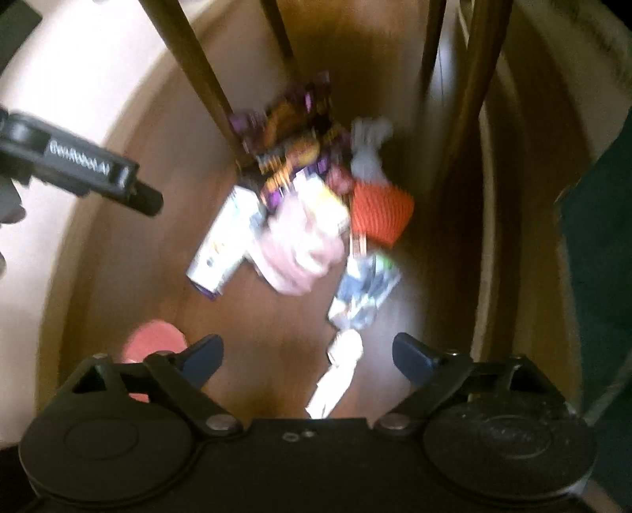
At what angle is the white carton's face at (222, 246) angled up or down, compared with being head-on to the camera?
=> Up by 14 deg.
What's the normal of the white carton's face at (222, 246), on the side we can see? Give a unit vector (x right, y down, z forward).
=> x=-0.02, y=-0.19, z=-0.98
